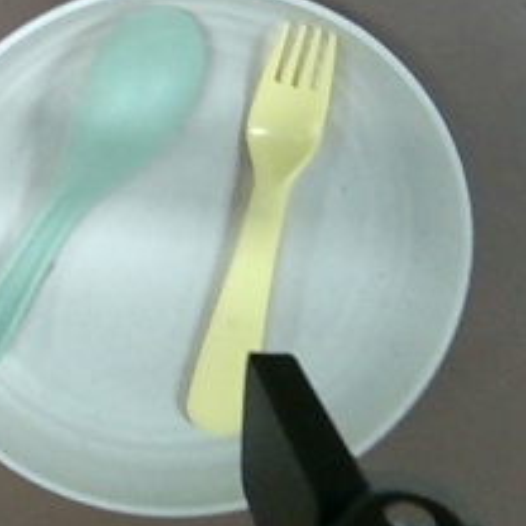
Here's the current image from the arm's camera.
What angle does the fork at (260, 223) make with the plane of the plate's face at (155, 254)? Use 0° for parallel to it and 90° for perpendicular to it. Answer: 1°.
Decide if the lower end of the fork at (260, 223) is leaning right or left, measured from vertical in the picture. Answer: Left.
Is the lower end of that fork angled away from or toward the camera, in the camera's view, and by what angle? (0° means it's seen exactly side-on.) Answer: Away by 20°.
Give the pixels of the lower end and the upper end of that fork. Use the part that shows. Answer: (206, 431) and (311, 25)
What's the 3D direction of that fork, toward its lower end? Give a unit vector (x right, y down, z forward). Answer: (-0.25, 0.90, 0.36)
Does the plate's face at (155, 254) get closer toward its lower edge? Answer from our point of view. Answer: No.
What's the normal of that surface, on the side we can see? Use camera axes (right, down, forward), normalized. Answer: (0.22, 0.41, -0.89)
